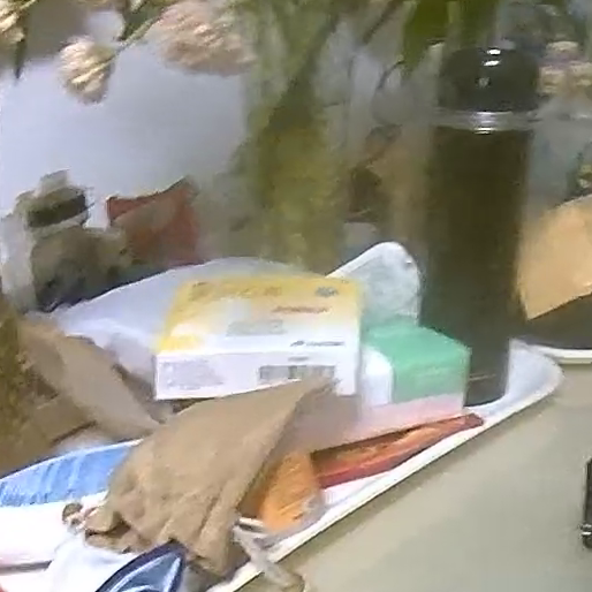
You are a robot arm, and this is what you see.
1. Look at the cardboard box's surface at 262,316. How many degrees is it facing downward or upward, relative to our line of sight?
Up by 64 degrees.
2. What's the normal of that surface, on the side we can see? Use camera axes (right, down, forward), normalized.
[0.03, -0.91, -0.41]
